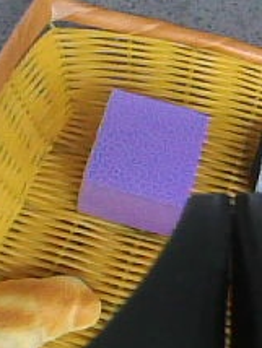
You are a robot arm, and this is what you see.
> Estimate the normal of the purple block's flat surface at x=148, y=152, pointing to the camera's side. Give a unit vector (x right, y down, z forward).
(0.09, -0.36, -0.93)
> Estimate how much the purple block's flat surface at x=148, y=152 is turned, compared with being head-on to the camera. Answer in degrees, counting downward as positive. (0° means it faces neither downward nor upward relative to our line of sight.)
-23
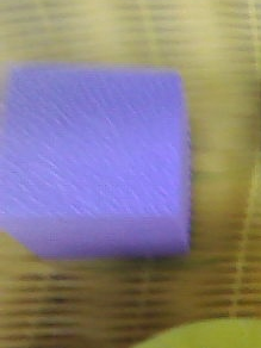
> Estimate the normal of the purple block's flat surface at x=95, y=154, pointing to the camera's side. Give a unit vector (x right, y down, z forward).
(-0.14, -0.44, -0.89)
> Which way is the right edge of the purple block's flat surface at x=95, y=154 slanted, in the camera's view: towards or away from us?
towards
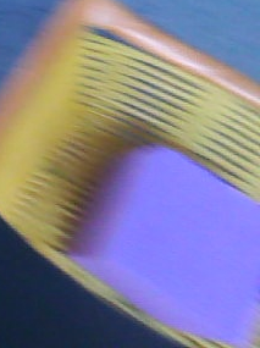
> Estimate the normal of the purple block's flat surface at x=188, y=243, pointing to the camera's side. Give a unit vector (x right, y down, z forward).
(0.45, -0.11, -0.88)
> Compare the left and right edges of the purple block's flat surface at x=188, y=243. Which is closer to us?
left
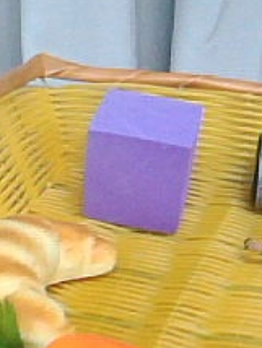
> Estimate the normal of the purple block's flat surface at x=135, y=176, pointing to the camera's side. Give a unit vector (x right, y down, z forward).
(-0.15, 0.46, -0.88)
